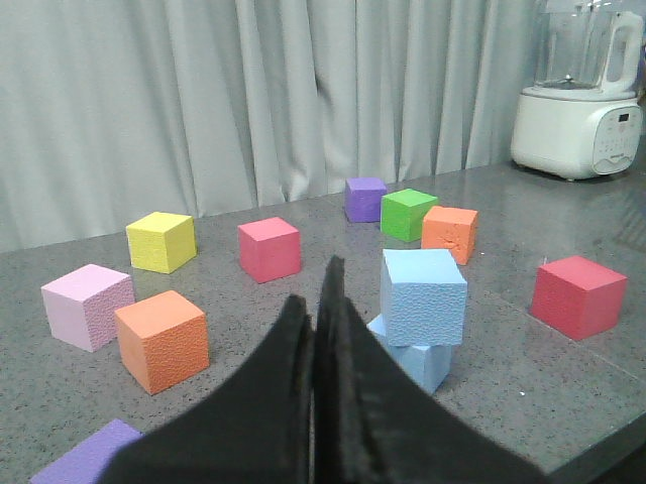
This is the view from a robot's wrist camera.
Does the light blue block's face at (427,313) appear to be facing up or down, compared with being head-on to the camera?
down
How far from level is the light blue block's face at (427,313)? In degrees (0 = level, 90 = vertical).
89°
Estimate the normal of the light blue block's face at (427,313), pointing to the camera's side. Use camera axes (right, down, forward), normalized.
x=-0.01, y=0.42, z=-0.91
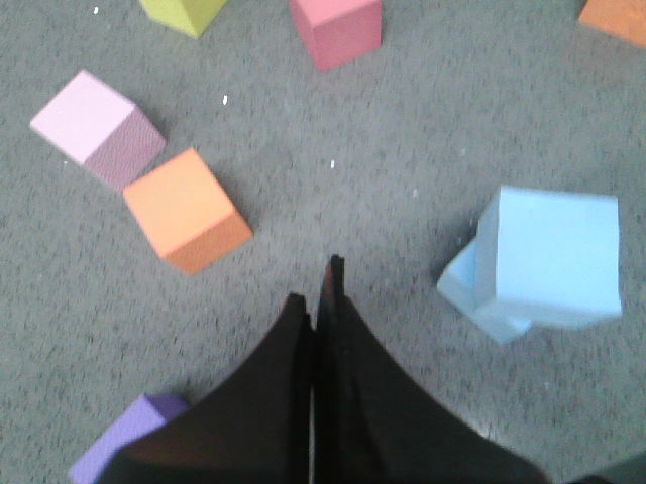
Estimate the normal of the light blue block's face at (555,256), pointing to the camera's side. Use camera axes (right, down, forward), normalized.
x=-0.10, y=-0.31, z=-0.94
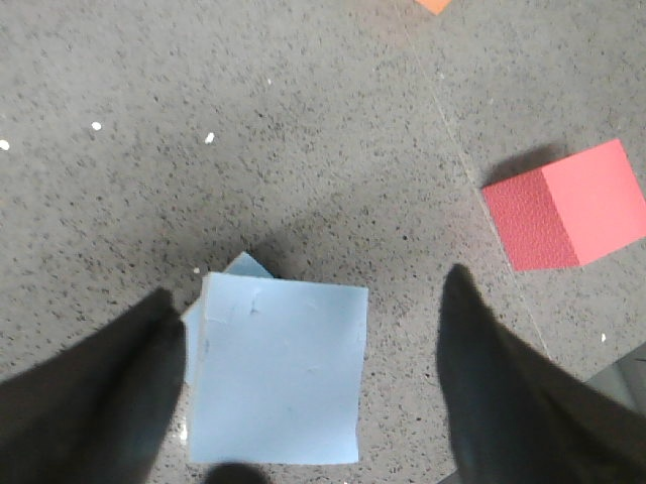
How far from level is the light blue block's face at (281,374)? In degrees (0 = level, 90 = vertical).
1°
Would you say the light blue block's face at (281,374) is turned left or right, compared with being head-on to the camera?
right
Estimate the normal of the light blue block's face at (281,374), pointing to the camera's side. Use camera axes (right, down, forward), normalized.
x=0.27, y=-0.10, z=-0.96
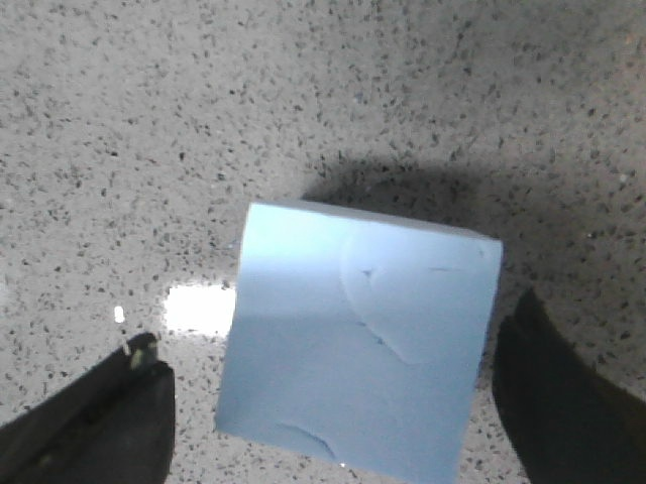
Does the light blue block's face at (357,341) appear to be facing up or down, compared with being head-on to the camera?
down
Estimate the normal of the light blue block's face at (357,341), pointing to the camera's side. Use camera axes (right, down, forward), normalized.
x=-0.15, y=0.08, z=-0.99
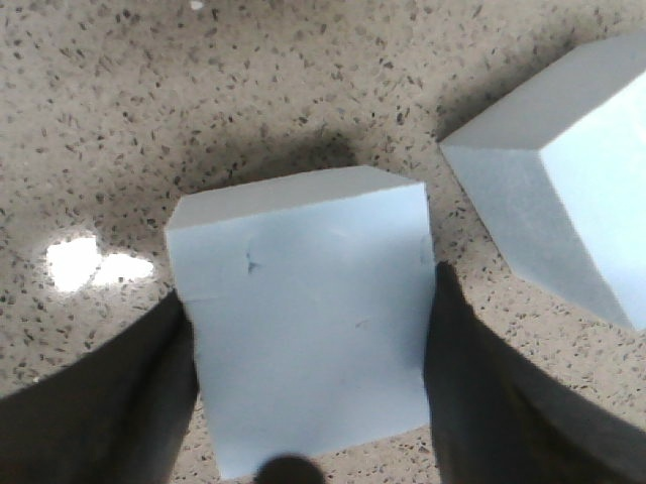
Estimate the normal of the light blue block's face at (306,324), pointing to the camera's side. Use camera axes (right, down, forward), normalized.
x=0.20, y=0.23, z=-0.95
